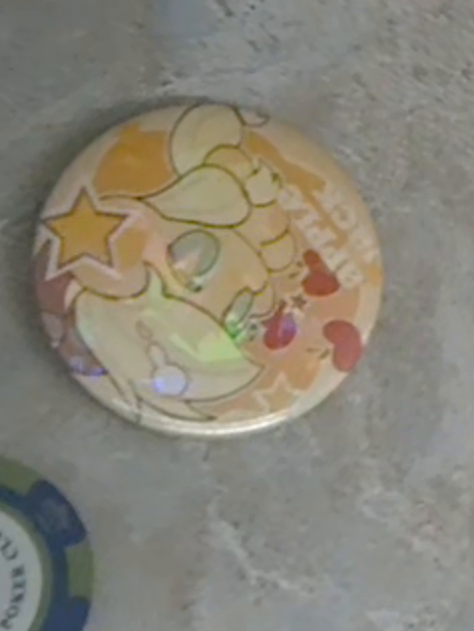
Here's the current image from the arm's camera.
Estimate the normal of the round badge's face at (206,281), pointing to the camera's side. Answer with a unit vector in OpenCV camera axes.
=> x=0.30, y=-0.23, z=-0.93
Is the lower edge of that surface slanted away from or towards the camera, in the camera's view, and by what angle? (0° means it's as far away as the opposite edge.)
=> Towards by 15°
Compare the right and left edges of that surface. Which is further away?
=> Right
